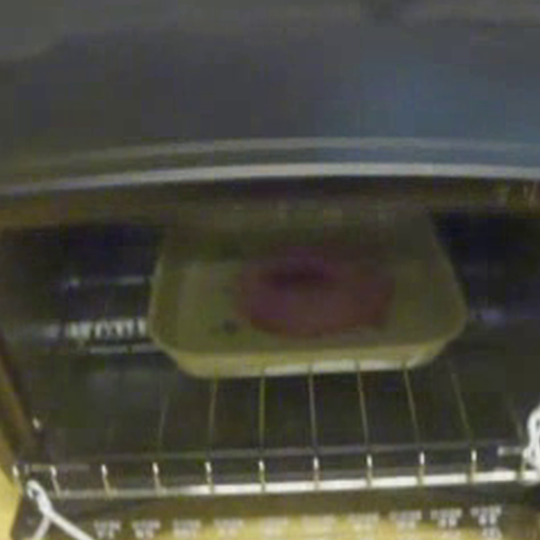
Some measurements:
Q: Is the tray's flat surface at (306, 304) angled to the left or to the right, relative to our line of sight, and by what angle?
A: to the left by 4°
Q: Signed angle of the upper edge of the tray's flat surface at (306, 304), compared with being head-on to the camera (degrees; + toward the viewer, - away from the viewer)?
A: -31
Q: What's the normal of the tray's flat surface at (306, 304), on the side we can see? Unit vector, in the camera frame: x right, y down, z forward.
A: x=-0.11, y=-0.56, z=-0.82
